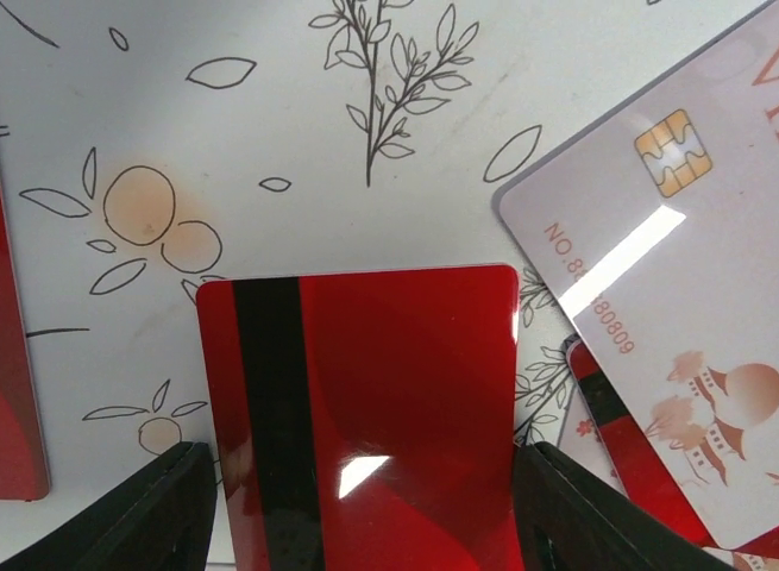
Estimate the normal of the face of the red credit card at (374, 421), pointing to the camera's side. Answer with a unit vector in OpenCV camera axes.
(0.07, 0.28, -0.96)
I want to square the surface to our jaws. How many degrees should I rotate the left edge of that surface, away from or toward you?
turn it 1 deg away from me
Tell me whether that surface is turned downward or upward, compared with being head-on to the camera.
down
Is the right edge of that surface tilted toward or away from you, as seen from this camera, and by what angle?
3 deg away
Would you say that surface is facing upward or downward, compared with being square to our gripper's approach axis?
up
